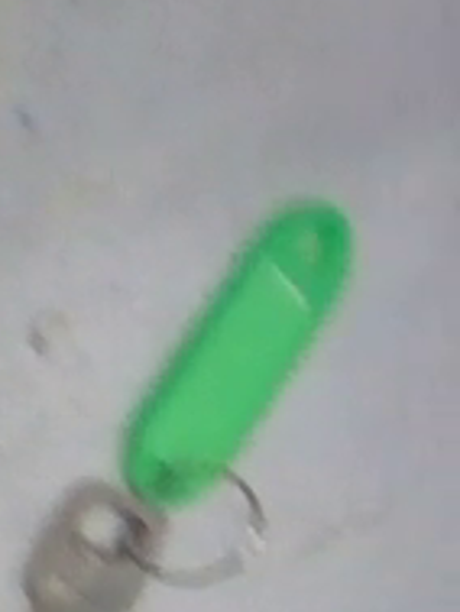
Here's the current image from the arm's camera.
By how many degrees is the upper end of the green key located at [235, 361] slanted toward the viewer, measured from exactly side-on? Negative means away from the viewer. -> -19
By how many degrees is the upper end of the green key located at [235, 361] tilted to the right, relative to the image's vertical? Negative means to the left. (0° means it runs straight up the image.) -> 33
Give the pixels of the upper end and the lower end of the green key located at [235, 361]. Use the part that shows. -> [336, 206] and [145, 502]
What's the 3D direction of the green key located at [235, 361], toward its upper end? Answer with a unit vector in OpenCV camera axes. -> (0.39, -0.85, 0.35)
